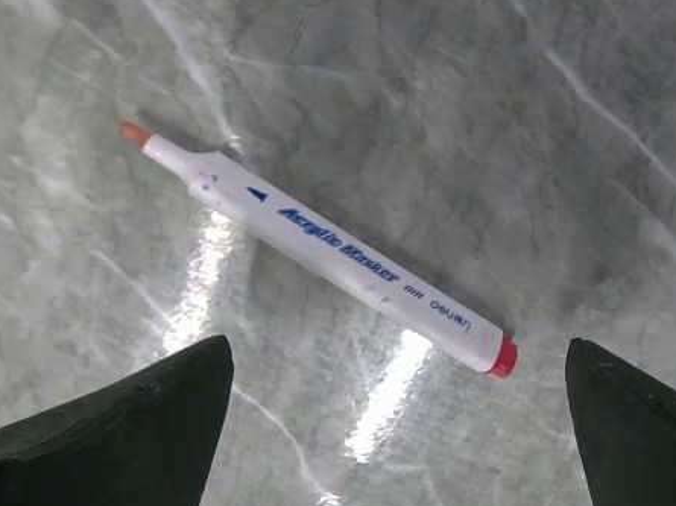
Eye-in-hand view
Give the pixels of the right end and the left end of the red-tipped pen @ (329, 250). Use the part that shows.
(515, 367) and (122, 122)

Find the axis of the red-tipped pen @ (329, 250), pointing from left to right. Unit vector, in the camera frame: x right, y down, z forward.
(0.84, 0.53, 0.08)

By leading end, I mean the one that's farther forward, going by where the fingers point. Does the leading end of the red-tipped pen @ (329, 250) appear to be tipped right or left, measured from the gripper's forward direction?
Left.

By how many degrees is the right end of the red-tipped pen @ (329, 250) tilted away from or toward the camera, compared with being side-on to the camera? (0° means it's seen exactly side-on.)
Away by 4°.

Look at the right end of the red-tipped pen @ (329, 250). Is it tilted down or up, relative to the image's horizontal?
Down.

